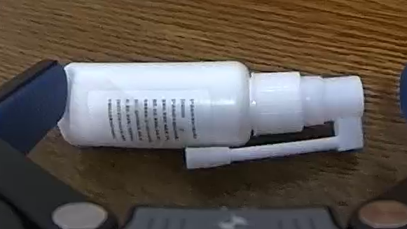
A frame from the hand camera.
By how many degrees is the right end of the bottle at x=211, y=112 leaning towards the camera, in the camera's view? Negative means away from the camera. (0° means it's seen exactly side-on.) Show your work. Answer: Ends: right x=364, y=118; left x=60, y=96
Axis, left to right (right, down, forward): x=1.00, y=0.07, z=0.05
Result: -4
